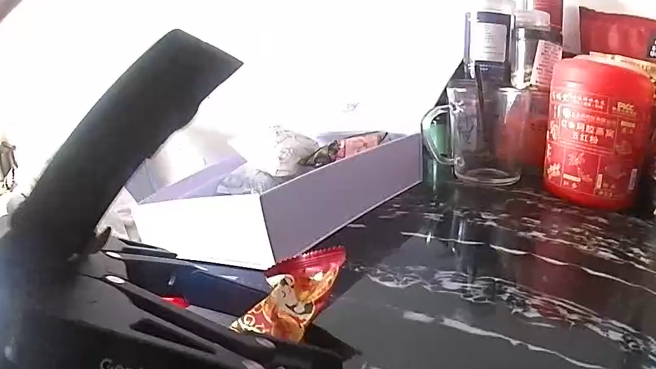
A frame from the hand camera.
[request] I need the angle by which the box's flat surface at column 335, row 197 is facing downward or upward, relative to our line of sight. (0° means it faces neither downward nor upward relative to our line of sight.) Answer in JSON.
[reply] {"direction": "down", "degrees": 7}
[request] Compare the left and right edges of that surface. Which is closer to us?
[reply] The left edge.
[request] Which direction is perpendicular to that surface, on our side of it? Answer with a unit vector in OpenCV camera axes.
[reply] x=0.76, y=0.05, z=-0.64
